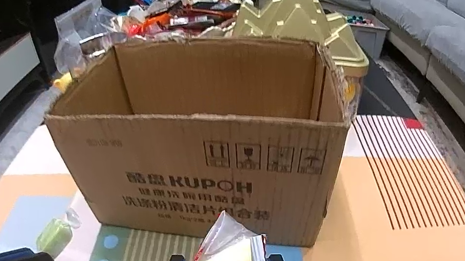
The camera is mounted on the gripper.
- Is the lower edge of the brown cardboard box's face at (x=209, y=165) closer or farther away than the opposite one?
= Farther away
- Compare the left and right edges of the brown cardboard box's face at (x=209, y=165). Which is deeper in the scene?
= Left
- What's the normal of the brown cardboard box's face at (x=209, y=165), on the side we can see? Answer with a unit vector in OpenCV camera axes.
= [-0.14, 0.63, -0.77]
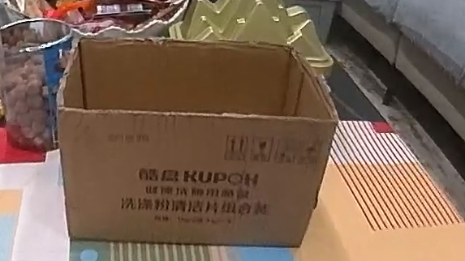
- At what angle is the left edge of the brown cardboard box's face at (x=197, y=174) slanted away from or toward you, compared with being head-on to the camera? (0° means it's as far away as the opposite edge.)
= 3 degrees toward
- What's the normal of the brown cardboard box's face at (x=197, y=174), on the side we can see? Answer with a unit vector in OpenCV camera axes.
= [0.11, 0.57, -0.81]
